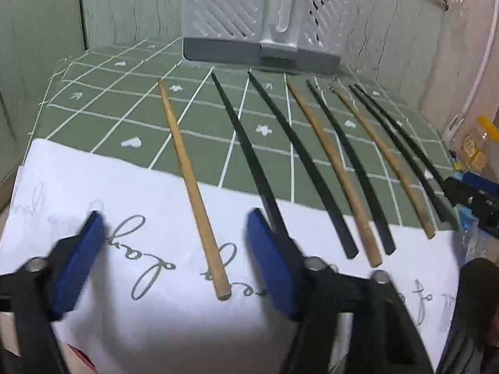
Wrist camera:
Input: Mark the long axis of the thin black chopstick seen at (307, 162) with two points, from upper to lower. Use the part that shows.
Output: (248, 72) and (354, 257)
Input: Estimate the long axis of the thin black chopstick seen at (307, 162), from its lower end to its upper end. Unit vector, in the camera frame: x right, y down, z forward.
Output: [-0.25, -0.75, 0.61]
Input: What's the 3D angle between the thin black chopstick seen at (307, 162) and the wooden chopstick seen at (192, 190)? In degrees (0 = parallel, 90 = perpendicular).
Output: 7°
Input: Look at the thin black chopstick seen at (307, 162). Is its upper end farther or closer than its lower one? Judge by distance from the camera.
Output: farther
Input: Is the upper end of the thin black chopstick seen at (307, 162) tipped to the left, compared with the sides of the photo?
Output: yes
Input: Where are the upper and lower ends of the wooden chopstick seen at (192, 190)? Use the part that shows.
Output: (159, 79) and (225, 300)
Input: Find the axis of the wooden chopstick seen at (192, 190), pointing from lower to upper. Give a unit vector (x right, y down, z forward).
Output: [-0.37, -0.72, 0.58]
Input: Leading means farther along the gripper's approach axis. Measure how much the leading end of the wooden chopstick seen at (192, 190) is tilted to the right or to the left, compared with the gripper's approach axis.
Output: left by 10°
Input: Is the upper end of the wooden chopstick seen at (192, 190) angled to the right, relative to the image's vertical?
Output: no
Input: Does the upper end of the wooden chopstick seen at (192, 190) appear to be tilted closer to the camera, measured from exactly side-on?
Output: no
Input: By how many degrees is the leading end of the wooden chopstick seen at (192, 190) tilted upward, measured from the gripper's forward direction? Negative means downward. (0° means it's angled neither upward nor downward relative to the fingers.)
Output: 25
